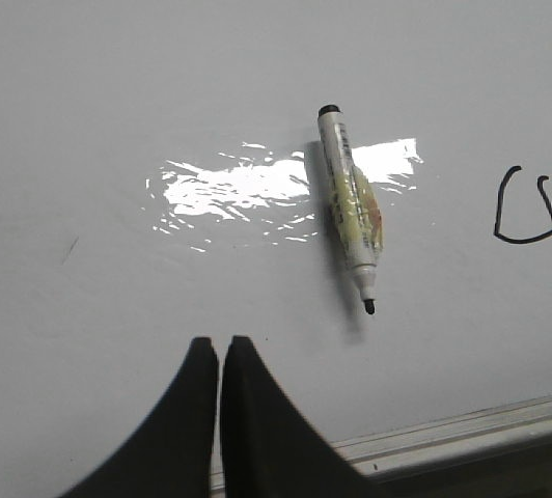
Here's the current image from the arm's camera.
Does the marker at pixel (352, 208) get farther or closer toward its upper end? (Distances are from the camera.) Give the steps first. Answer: Ends: upper (328, 105); lower (377, 313)
Axis, lower to upper (right, down, forward): [-0.17, -0.95, 0.28]
Result: farther
